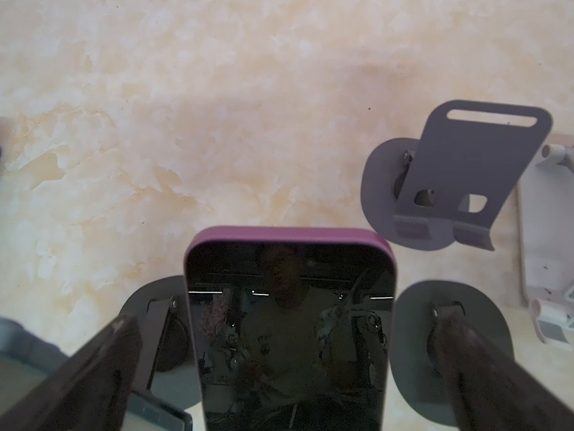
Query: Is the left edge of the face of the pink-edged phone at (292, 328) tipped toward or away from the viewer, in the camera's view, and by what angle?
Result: away from the viewer by 4 degrees
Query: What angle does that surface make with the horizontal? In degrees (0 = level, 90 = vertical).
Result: 36 degrees
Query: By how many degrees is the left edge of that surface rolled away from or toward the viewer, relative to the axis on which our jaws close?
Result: away from the viewer by 5 degrees
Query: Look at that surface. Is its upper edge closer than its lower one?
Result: yes
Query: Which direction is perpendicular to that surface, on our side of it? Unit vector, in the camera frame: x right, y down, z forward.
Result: [-0.07, 0.47, -0.88]
